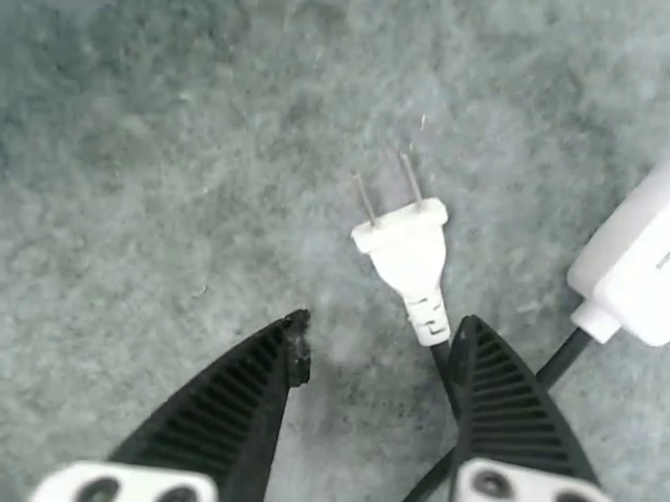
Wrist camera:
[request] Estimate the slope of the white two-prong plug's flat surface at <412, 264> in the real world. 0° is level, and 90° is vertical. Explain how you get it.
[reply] Normal (right, down, forward): [0.09, 0.24, -0.97]
Up: [0.09, 0.21, -0.97]
Result: 2°
